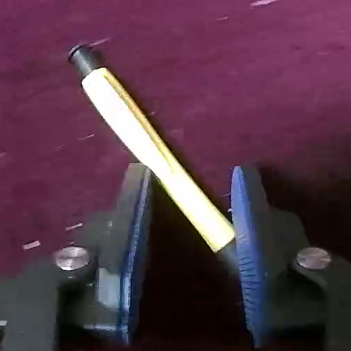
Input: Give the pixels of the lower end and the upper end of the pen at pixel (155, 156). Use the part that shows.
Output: (243, 261) and (71, 48)
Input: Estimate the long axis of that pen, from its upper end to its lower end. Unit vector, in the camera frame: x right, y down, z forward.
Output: x=0.62, y=0.77, z=-0.15
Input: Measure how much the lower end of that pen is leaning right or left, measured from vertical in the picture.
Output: 39 deg right
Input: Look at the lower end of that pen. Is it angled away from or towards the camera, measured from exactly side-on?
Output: Towards the camera
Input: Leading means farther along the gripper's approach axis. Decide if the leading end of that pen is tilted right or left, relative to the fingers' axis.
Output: Left
